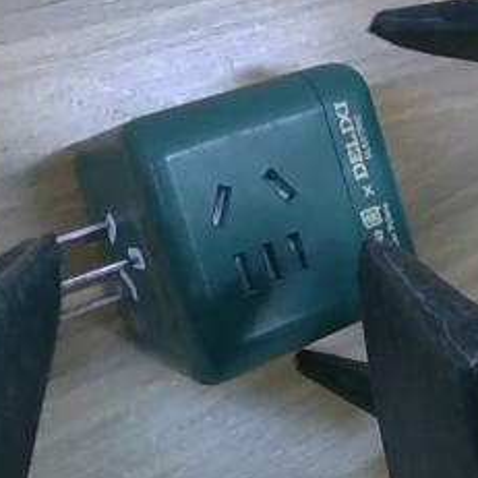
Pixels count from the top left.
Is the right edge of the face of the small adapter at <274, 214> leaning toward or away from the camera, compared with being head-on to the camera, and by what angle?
25° away.
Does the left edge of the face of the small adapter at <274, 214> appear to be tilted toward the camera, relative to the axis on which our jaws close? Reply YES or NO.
YES
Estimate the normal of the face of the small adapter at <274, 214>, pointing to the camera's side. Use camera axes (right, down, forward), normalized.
(0.39, 0.02, -0.92)
